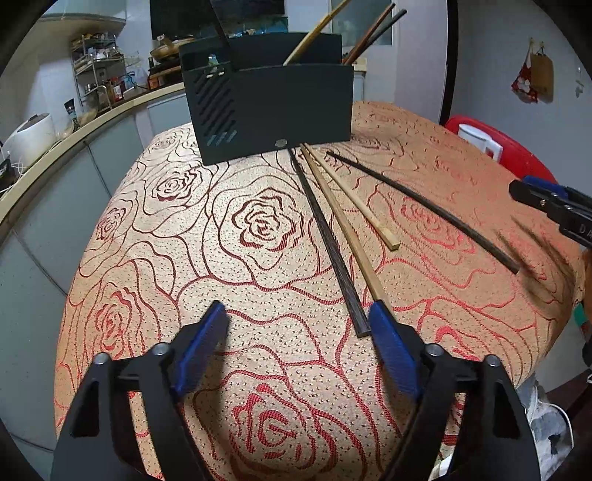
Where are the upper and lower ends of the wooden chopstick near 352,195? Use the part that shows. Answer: 303,144 and 397,249
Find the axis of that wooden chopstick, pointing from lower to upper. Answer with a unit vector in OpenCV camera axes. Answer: [-0.30, -0.66, 0.69]
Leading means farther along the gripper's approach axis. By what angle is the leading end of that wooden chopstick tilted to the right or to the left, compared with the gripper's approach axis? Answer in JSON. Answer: {"direction": "left", "degrees": 19}
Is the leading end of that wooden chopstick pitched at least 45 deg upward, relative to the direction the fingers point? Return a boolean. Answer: False
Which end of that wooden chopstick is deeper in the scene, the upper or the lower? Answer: Upper.
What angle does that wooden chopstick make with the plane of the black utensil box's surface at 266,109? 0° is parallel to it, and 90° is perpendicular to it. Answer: 88 deg.
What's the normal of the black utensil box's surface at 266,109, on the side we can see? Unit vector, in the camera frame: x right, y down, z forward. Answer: [0.29, 0.69, -0.66]
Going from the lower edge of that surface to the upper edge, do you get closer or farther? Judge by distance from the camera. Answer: Closer.
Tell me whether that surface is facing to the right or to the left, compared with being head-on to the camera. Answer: Right.
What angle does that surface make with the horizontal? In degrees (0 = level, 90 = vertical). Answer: 89 deg.
